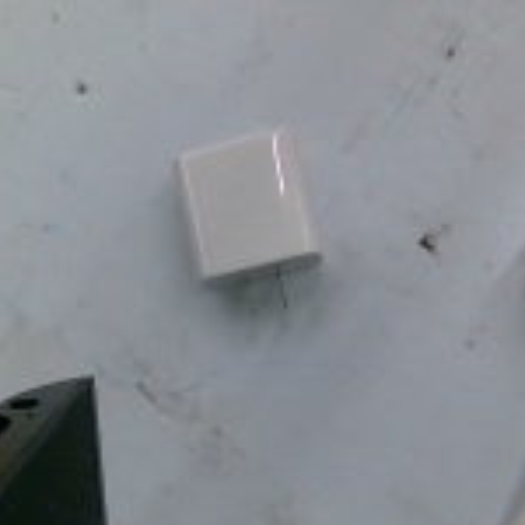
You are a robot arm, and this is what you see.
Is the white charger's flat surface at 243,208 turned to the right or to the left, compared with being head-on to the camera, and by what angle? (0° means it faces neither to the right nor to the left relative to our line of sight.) 9° to the left.
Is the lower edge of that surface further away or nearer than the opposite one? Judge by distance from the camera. Nearer.
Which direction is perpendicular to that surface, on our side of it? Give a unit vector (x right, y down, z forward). x=-0.13, y=-0.20, z=-0.97
